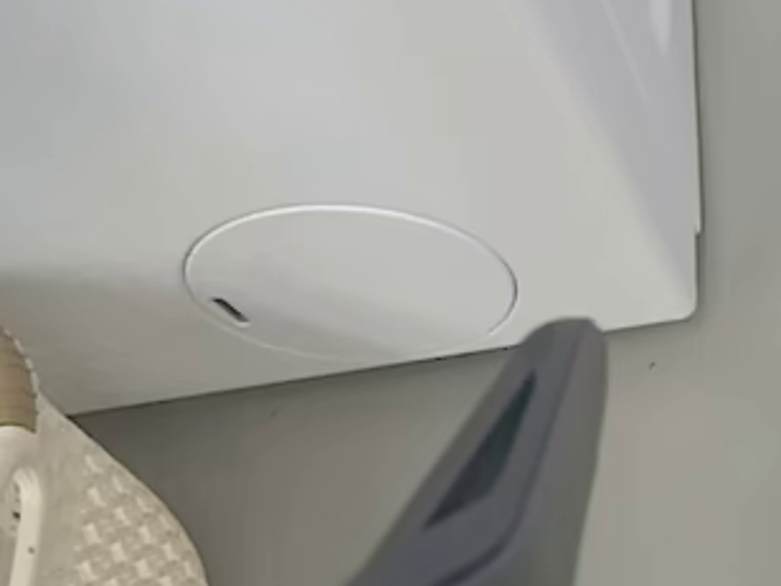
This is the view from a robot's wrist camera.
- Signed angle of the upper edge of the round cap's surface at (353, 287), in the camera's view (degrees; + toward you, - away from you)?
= 63
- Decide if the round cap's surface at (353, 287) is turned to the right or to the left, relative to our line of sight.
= To the left.
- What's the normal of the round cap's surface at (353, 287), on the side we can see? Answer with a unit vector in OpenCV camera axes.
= (-0.08, 0.89, -0.45)
